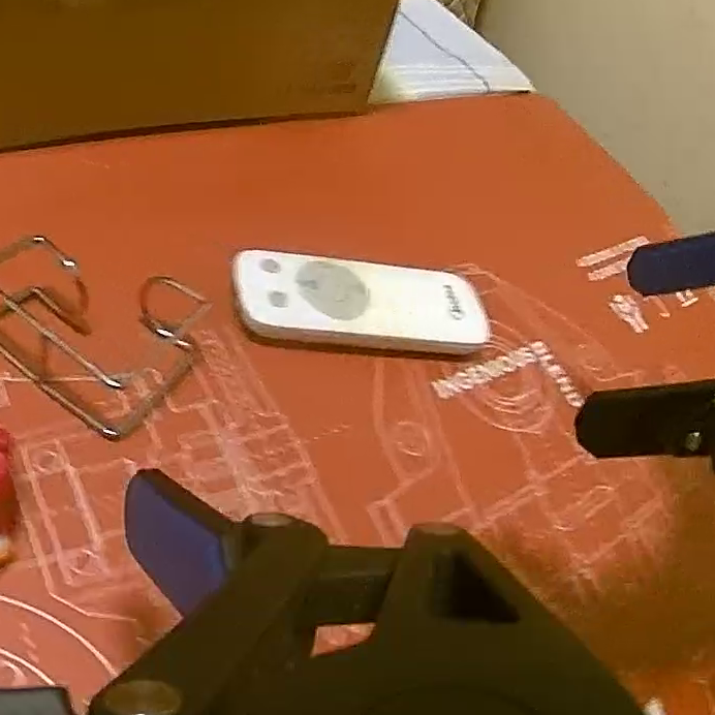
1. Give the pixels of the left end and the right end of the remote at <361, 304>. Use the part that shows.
<229, 289> and <491, 319>
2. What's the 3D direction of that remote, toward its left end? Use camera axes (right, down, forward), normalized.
[-0.90, -0.09, -0.43]
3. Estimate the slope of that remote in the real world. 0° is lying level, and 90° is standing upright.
0 degrees
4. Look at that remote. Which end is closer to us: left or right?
The left end
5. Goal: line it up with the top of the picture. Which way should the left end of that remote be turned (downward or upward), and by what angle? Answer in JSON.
{"turn": "down", "degrees": 7}
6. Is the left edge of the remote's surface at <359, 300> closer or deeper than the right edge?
Closer
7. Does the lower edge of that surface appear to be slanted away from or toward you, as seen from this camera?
Toward
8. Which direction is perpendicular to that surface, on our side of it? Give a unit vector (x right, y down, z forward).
[0.39, -0.59, -0.70]
